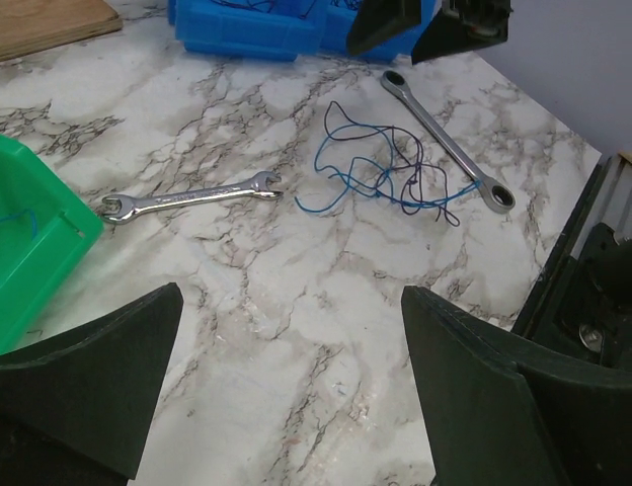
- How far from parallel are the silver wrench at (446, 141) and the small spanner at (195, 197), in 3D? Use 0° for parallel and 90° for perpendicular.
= 80 degrees
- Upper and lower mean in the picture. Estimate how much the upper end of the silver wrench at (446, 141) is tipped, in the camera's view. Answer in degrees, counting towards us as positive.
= -16
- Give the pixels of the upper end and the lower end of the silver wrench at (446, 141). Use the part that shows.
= (384, 73) and (509, 210)
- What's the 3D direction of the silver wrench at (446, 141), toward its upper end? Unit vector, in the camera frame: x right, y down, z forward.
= x=-0.56, y=-0.78, z=0.28
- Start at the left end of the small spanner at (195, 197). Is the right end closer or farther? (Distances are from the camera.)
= farther
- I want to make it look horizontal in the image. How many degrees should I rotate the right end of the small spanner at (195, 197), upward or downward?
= turn it down by 9 degrees
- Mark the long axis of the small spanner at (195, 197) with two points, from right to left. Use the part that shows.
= (281, 183) and (100, 213)
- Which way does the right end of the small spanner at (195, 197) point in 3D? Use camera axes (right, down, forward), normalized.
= x=0.85, y=-0.22, z=0.49
